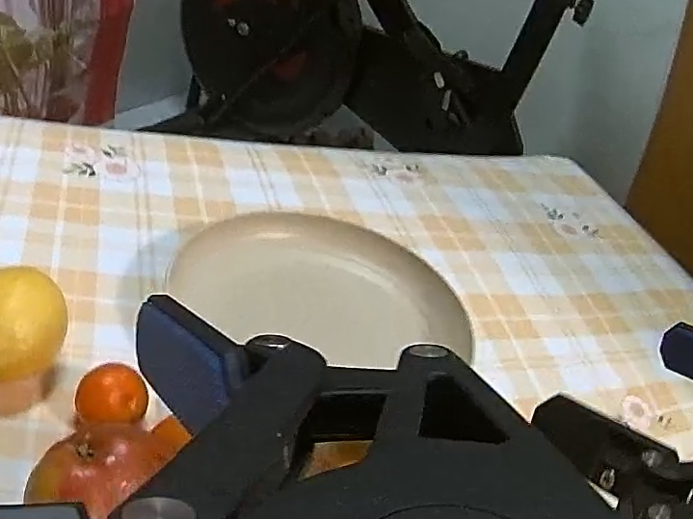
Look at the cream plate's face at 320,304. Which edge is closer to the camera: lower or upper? Lower.
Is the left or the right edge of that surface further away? Right.
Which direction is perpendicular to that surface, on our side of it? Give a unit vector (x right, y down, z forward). [0.30, -0.78, -0.55]
